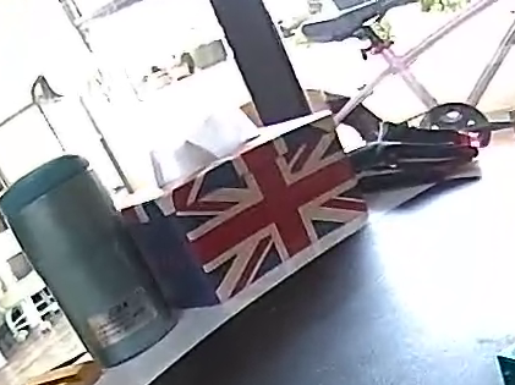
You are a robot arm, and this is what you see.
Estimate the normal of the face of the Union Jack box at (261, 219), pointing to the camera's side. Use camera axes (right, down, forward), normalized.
(0.60, -0.12, -0.79)

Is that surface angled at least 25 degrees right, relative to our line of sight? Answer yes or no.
yes

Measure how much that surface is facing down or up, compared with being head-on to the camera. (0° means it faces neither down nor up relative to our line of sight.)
up by 6 degrees

